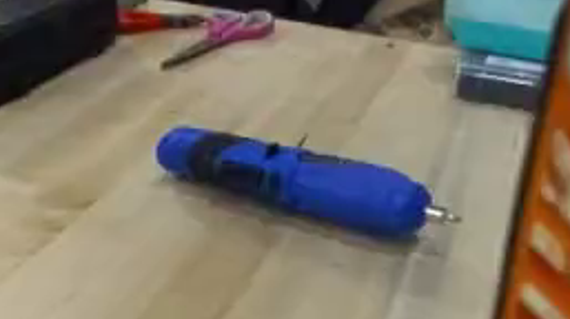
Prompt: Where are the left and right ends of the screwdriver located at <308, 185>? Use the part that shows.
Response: <158, 145> and <458, 224>

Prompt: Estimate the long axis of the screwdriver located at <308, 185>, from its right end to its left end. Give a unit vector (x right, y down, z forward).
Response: (-0.90, -0.23, 0.37)

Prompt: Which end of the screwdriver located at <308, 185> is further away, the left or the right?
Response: Left

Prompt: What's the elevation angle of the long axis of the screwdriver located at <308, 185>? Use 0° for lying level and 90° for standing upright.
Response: 1°

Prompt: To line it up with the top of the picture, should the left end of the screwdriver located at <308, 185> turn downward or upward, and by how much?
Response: Turn it 15° down

